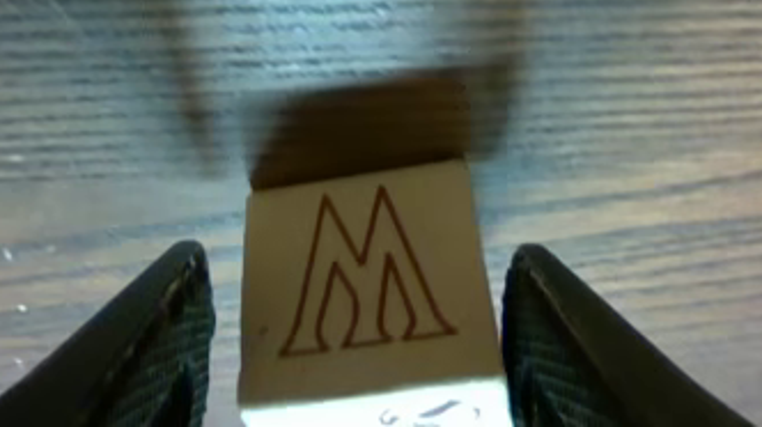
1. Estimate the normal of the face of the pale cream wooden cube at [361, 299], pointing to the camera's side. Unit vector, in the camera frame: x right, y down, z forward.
(-0.14, -0.42, -0.90)
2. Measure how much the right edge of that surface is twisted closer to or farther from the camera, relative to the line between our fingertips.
Closer by 9 degrees.
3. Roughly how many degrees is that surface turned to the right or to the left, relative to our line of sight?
Left by 10 degrees.
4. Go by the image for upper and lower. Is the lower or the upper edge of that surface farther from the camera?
Upper.
